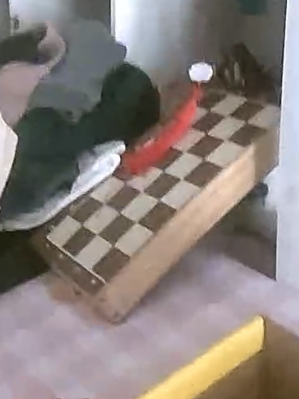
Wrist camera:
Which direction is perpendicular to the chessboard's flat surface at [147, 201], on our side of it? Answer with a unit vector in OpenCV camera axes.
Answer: x=-0.42, y=-0.69, z=-0.59
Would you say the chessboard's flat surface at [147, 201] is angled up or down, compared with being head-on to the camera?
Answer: Up
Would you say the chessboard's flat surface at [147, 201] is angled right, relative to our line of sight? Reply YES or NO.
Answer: NO
